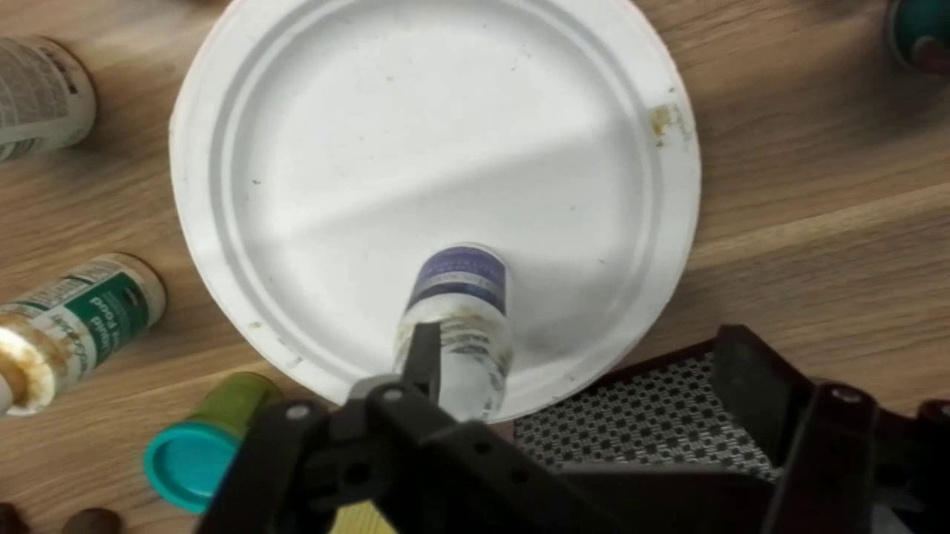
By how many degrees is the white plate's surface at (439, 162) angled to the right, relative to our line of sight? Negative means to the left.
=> -7
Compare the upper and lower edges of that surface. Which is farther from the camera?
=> the lower edge
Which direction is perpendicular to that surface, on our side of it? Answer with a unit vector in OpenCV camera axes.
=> x=-0.06, y=0.40, z=-0.91
